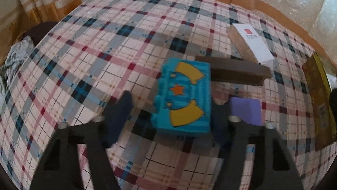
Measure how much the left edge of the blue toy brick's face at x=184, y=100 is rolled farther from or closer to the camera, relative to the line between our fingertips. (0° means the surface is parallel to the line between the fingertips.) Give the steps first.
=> Normal (right, down, forward): [0.02, -0.37, -0.93]
Line between the fingertips: [1.00, 0.00, 0.03]
Result: Farther by 1°.
